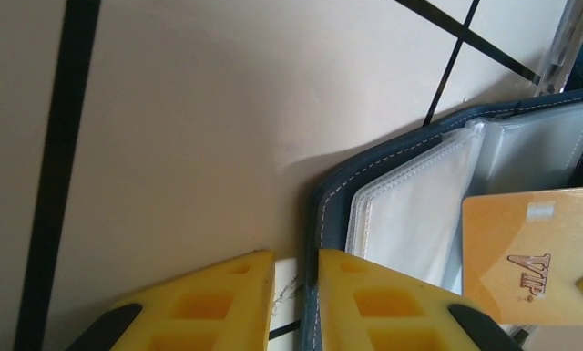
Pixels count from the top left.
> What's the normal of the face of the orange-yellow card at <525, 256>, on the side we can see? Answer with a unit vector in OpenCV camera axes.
x=-0.13, y=0.52, z=-0.85
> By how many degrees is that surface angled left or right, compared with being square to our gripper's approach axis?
Left by 7°.
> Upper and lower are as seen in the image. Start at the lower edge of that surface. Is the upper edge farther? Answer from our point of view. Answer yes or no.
No.
